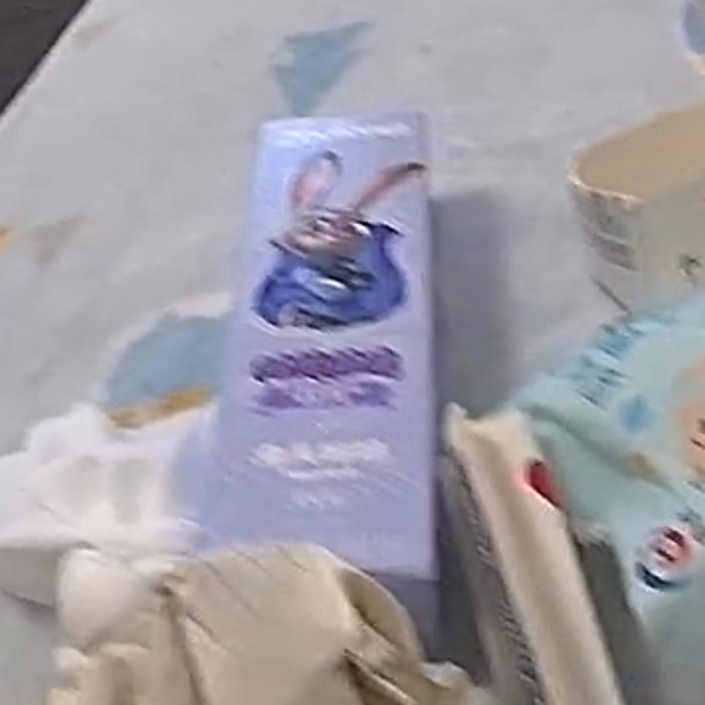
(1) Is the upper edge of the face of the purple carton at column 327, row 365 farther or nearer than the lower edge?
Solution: Farther
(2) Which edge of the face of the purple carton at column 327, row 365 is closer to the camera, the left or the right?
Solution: Right
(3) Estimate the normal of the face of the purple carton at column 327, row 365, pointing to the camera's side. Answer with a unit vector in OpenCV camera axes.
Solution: [-0.13, -0.72, -0.68]
